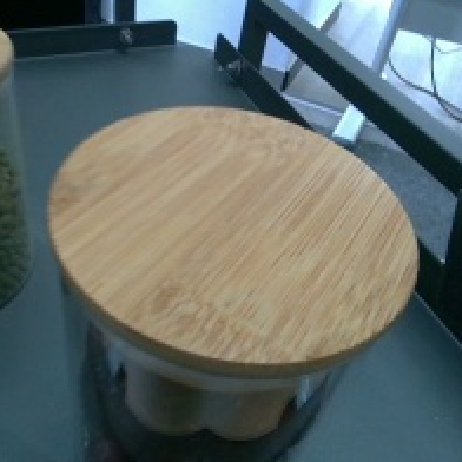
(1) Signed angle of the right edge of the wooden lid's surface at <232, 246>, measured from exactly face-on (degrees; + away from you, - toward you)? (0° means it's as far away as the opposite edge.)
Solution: 12
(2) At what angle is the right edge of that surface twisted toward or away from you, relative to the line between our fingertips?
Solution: 3 deg away from me.
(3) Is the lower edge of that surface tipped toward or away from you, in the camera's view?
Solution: Toward me.
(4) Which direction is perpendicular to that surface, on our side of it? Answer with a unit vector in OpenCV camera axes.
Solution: [0.15, -0.70, -0.70]
